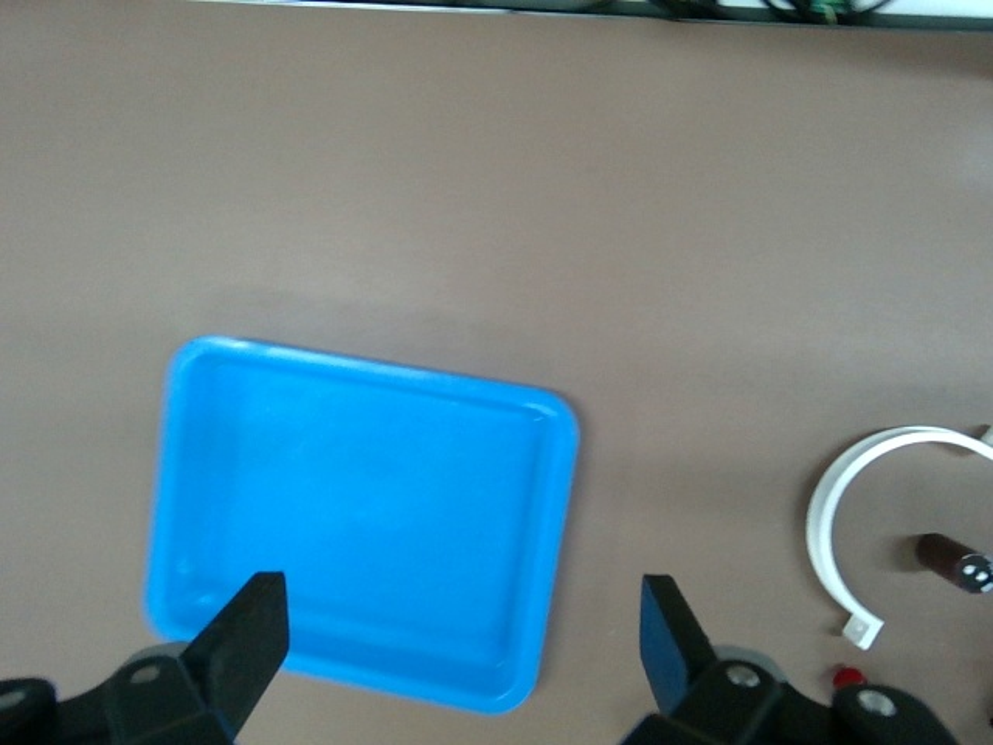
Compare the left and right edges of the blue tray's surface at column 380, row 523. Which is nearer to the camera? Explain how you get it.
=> Normal (right, down, forward): x=-0.09, y=0.05, z=-0.99
Result: The right edge.
